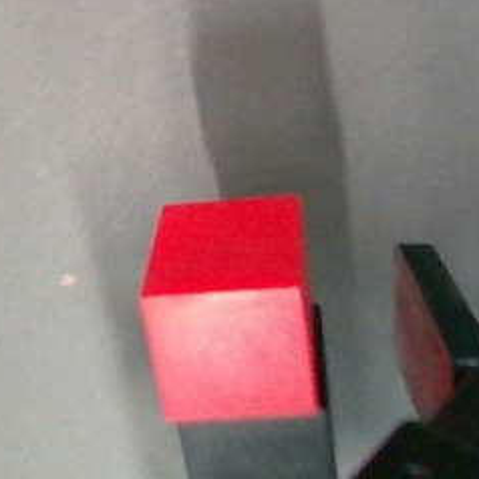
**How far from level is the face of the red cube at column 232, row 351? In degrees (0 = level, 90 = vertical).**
3 degrees.

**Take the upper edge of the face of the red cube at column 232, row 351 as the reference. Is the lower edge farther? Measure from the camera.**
Yes.

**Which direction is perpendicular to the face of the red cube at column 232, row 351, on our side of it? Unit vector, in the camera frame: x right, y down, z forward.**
x=-0.01, y=0.56, z=-0.83

